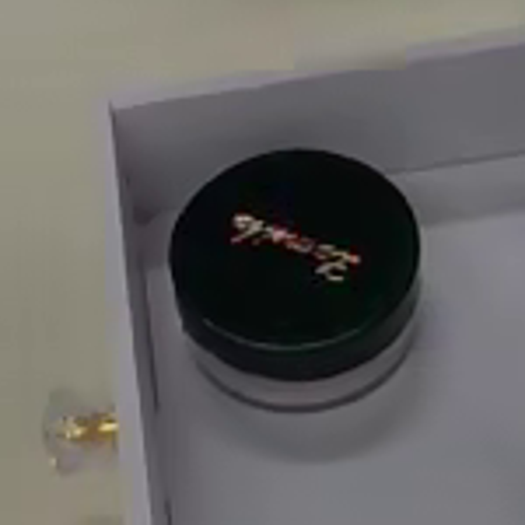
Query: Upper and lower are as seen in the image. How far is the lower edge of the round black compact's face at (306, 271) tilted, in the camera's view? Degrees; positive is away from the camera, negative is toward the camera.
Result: -29
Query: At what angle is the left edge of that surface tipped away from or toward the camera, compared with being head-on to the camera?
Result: 4° away
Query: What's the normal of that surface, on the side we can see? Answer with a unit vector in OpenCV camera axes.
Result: x=-0.09, y=-0.50, z=-0.86
